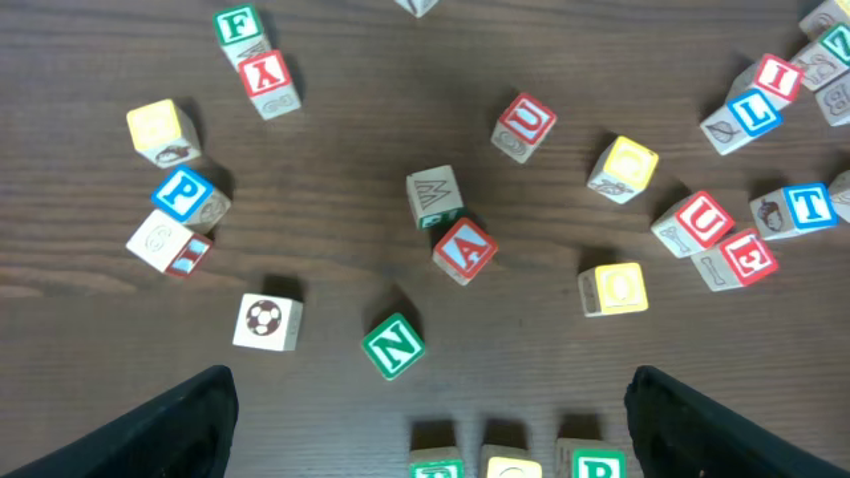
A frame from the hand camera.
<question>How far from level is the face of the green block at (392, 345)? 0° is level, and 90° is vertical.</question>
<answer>1 degree</answer>
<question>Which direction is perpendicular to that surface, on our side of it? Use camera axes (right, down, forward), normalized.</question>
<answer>x=0.02, y=-0.22, z=-0.98</answer>
